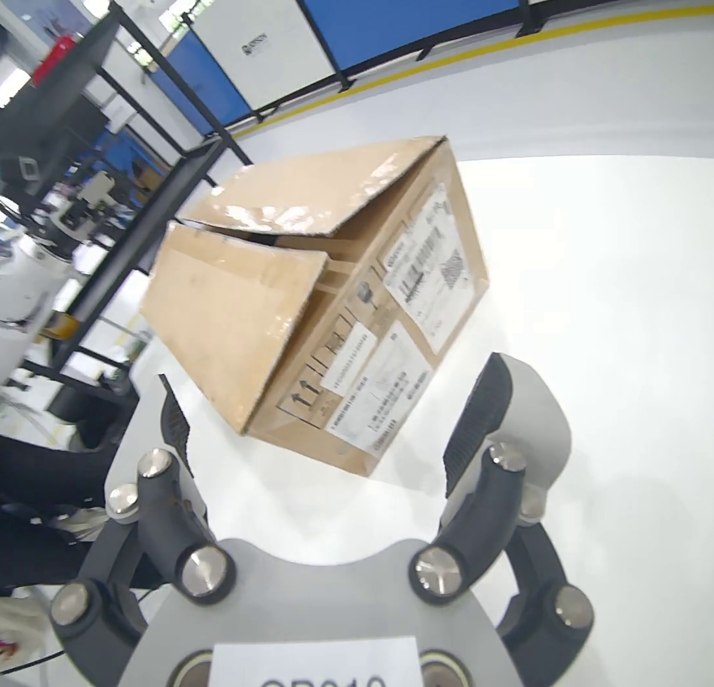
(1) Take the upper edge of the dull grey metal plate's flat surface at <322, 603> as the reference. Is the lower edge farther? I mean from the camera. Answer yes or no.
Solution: No
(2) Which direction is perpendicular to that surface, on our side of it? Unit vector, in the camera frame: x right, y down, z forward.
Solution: x=0.01, y=-0.84, z=-0.54
